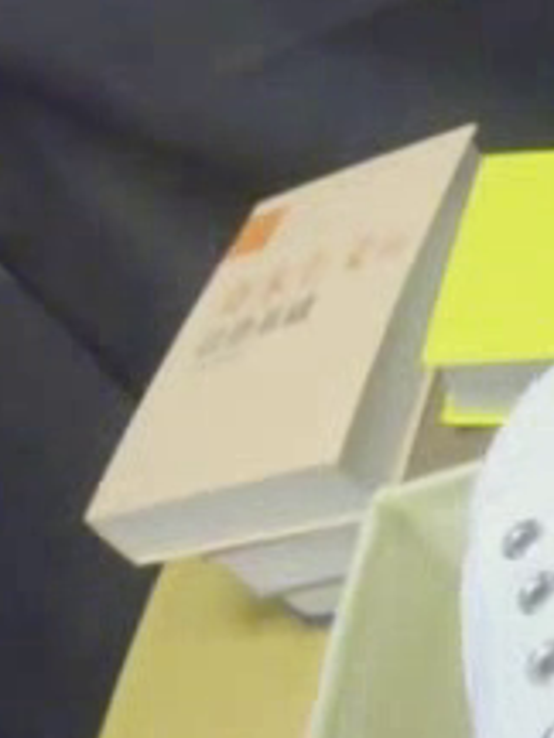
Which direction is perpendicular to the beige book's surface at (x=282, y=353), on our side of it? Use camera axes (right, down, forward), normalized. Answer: (-0.59, -0.66, -0.47)
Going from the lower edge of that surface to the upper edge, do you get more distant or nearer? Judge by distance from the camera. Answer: more distant
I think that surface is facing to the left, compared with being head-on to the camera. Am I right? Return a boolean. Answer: true
